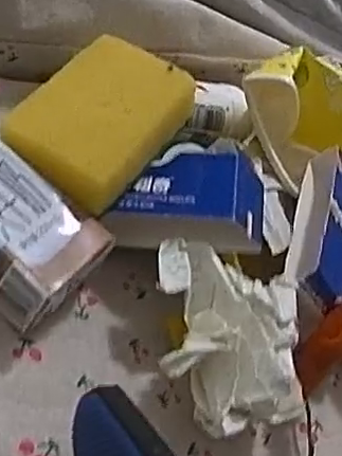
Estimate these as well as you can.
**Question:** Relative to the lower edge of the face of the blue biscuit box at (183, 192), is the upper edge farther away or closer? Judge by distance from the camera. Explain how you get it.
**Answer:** Normal (right, down, forward): [-0.01, -0.74, -0.68]
Result: farther away

